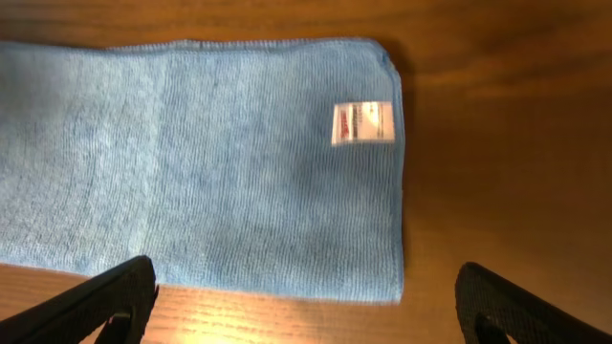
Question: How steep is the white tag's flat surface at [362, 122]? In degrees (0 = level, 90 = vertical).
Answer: 12 degrees

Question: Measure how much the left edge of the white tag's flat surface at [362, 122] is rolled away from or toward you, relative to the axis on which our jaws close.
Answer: away by 18 degrees

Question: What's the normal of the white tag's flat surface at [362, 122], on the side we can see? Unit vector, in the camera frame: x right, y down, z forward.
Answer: (-0.31, 0.00, -0.95)

